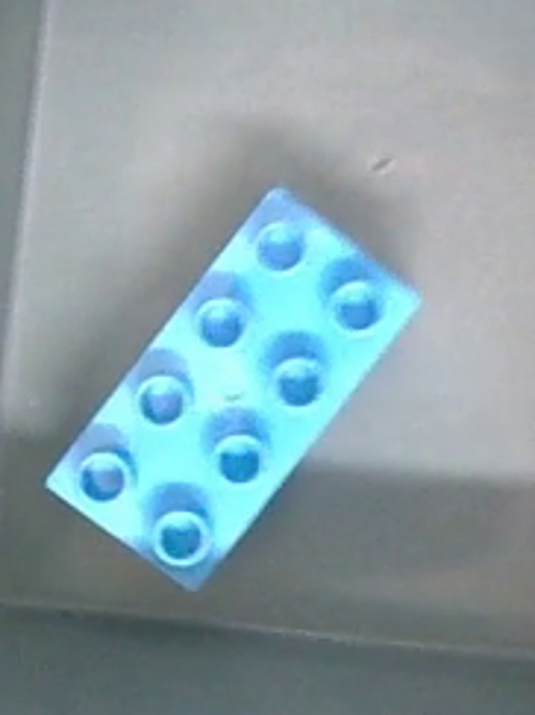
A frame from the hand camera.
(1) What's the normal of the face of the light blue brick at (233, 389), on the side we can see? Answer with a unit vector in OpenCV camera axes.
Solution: [-0.04, 0.01, -1.00]
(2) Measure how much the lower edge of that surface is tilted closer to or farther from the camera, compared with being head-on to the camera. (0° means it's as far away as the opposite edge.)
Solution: 2 degrees farther
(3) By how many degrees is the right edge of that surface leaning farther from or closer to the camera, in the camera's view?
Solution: 4 degrees closer
